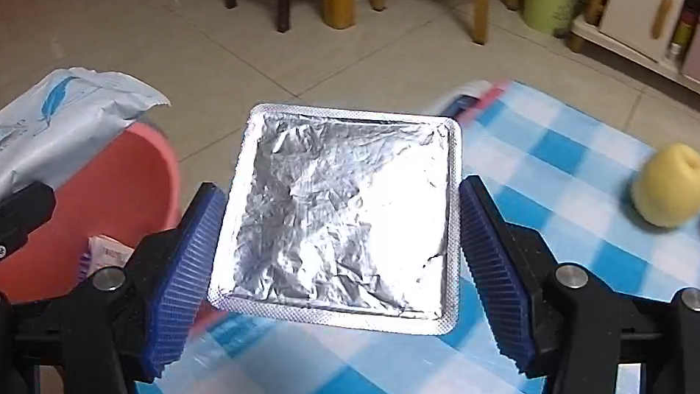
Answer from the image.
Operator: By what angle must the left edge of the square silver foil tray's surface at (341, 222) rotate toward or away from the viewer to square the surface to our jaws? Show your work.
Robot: Normal (right, down, forward): [-0.07, -0.39, -0.92]
Line between the fingertips: [1.00, 0.00, 0.03]
Result: Turn it 5° toward the viewer
